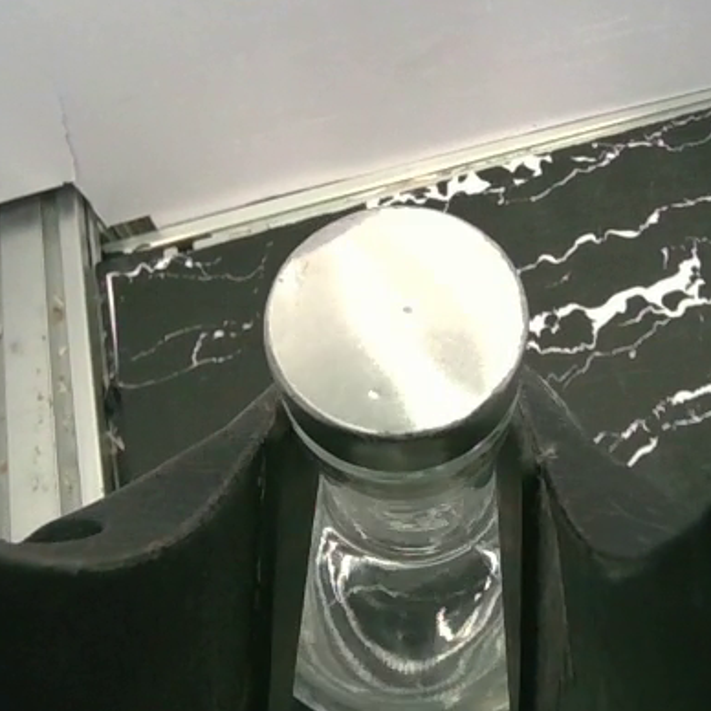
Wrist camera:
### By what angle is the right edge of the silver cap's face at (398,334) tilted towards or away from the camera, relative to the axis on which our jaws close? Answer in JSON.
{"direction": "towards", "degrees": 1}

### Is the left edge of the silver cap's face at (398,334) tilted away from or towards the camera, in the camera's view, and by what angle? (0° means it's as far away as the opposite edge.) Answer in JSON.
{"direction": "away", "degrees": 4}

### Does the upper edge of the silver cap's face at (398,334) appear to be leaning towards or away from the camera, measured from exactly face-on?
Away.

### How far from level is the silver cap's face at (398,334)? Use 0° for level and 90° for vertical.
6°.

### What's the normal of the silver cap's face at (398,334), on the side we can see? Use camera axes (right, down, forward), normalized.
[-0.11, -0.37, -0.92]

